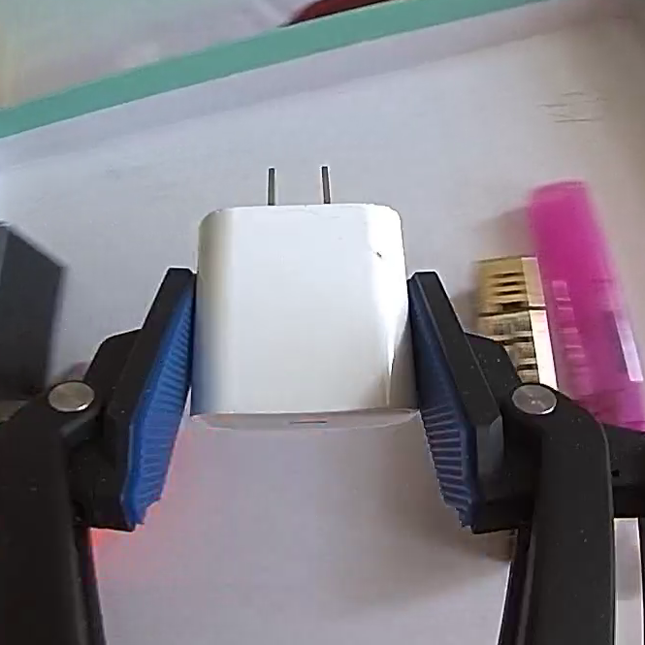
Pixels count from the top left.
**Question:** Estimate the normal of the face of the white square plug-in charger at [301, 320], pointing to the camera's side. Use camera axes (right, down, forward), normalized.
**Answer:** (0.01, -0.26, -0.97)

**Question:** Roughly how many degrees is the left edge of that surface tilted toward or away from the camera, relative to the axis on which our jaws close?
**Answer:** away from the camera by 2 deg

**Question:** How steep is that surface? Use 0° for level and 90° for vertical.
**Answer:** 12 deg

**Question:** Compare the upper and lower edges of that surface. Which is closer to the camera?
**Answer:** the lower edge

